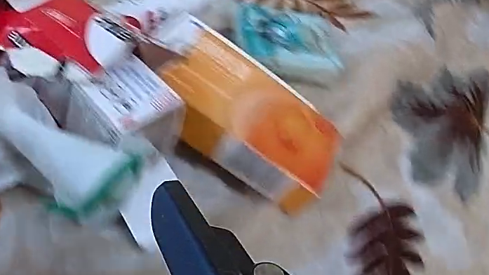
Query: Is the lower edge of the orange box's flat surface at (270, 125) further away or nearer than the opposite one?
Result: nearer
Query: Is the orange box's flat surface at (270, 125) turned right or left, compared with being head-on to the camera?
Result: right
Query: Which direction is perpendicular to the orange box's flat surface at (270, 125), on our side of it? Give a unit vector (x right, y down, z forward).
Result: x=0.37, y=-0.41, z=-0.83
